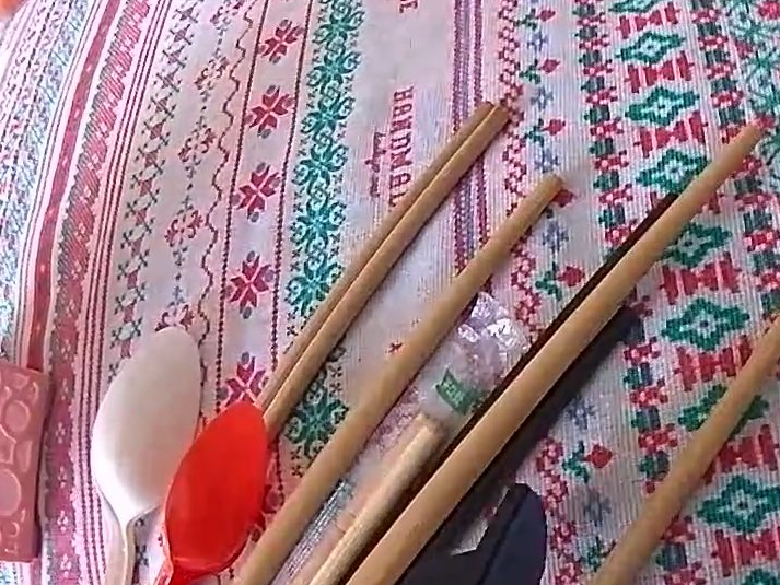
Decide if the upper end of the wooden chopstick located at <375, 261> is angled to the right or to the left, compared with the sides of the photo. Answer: Right
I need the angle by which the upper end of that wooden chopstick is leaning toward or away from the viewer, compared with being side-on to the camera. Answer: 5 degrees toward
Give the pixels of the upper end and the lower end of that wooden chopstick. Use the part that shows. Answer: <503, 106> and <261, 427>
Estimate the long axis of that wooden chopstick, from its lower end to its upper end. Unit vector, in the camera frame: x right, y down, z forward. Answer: (0.61, -0.79, -0.10)
